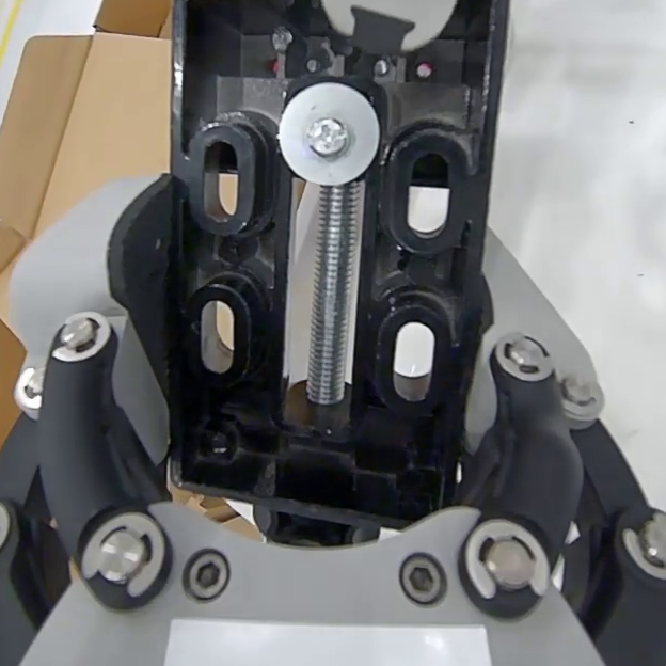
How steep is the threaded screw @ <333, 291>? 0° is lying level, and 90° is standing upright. 15 degrees
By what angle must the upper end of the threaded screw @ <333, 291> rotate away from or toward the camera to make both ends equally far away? turn it 15 degrees away from the camera
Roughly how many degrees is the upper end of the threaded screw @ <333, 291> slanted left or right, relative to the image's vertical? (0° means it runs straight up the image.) 4 degrees right
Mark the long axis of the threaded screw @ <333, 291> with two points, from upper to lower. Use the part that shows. <341, 181> and <324, 407>
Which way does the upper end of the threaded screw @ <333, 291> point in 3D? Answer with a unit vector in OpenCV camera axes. [0.08, -0.94, -0.32]
